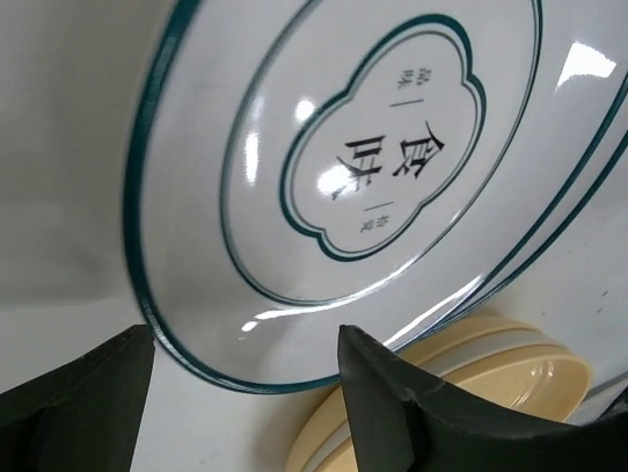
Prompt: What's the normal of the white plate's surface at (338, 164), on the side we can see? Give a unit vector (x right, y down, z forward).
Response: (0.49, 0.54, -0.69)

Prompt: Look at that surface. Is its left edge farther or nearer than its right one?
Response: nearer

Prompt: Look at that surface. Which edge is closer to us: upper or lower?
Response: upper

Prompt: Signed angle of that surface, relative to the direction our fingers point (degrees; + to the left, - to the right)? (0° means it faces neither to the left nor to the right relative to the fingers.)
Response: -24

